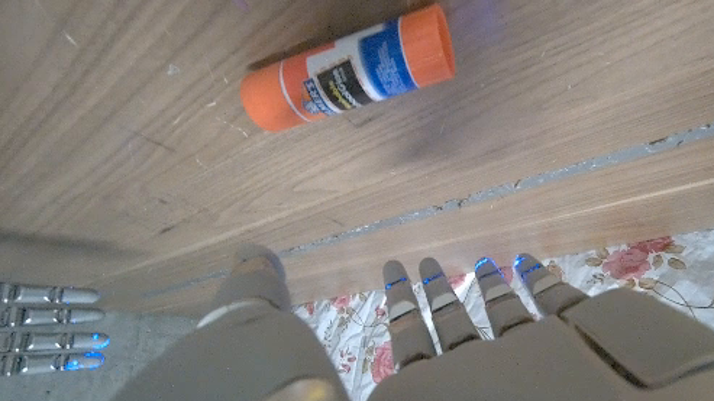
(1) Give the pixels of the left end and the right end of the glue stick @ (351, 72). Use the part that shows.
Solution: (244, 106) and (450, 40)
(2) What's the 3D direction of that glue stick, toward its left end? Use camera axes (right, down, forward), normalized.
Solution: (-0.85, 0.18, 0.50)
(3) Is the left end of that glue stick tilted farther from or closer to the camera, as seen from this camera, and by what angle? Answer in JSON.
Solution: {"direction": "farther", "degrees": 27}
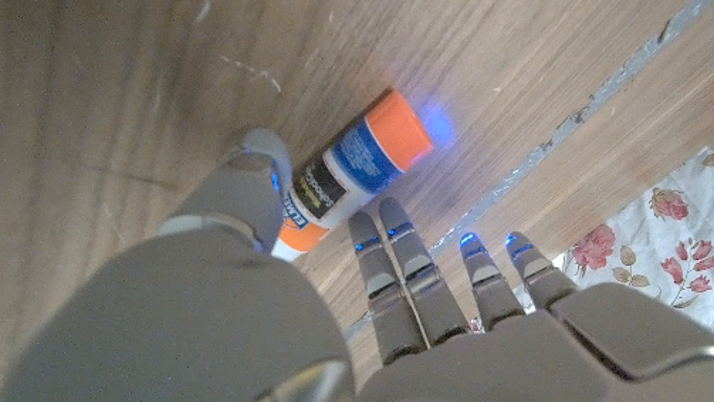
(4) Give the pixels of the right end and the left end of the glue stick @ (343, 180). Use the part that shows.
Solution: (413, 113) and (268, 250)
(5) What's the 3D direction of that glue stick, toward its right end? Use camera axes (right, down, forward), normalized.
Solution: (0.71, -0.62, -0.33)
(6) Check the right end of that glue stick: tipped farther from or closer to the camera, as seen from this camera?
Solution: closer
